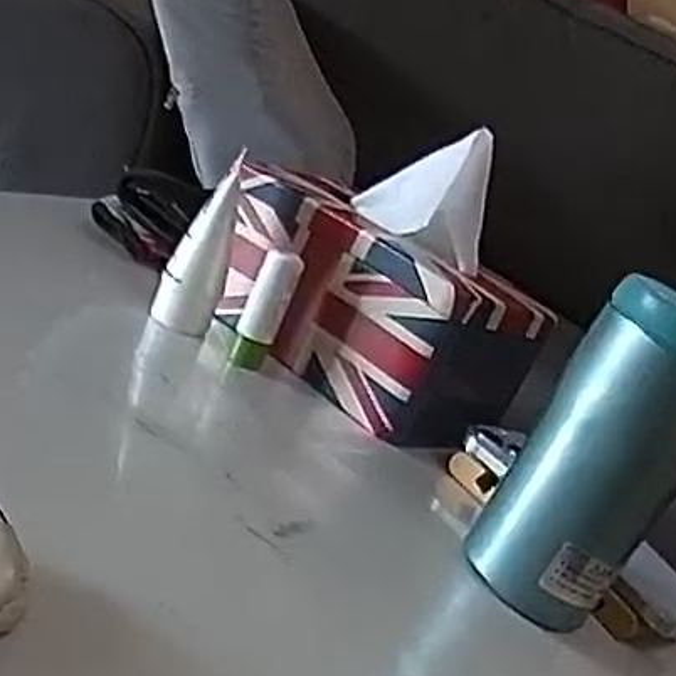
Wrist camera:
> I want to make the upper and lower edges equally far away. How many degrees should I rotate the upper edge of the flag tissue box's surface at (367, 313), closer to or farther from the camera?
Turn it closer to the camera by 3 degrees.
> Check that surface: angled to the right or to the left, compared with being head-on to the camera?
To the left.
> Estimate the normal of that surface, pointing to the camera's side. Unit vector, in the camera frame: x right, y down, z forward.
[-0.59, -0.02, -0.81]
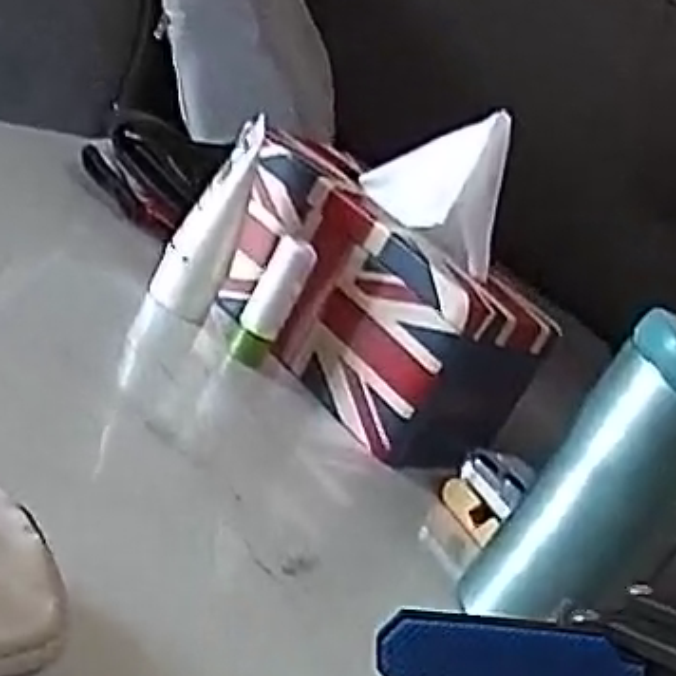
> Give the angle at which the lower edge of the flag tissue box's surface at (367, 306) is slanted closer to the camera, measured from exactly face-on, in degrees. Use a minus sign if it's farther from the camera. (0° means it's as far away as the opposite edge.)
4
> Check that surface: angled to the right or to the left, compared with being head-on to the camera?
To the left.
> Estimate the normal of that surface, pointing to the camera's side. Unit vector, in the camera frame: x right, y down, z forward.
[-0.54, -0.03, -0.84]
